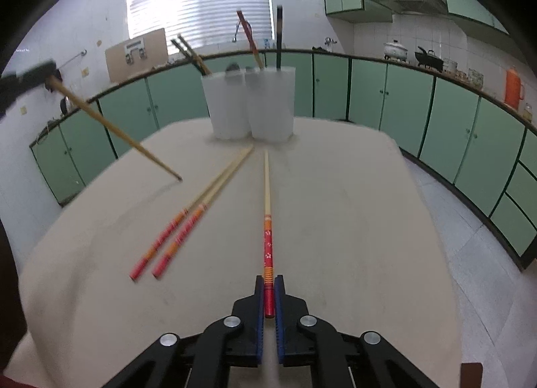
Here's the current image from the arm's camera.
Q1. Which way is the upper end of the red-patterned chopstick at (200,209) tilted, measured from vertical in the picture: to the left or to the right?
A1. Right.

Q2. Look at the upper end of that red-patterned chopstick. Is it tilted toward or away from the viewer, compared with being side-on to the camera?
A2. Away.

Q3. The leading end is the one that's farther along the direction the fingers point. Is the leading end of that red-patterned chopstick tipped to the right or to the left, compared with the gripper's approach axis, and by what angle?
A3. 17° right.

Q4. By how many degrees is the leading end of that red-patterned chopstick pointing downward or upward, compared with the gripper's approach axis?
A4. 31° up.

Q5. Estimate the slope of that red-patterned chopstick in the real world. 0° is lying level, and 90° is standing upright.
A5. 1°.

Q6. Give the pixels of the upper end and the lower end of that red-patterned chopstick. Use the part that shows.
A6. (252,146) and (155,277)

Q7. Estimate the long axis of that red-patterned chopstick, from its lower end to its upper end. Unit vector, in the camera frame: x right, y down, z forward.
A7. (0.26, -0.57, 0.78)

